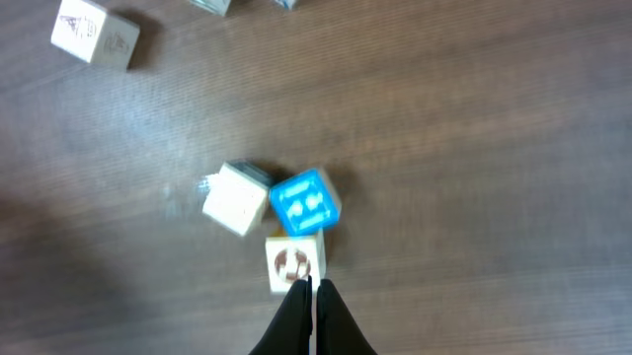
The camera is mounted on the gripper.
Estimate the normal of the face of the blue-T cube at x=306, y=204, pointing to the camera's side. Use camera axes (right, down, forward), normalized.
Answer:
[-0.12, 0.13, -0.98]
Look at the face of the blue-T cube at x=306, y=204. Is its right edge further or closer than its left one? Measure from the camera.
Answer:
Closer
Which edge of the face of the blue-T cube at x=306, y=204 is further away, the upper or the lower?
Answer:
The lower edge
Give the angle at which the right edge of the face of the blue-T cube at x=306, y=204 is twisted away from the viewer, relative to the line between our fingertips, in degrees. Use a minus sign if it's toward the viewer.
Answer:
-7
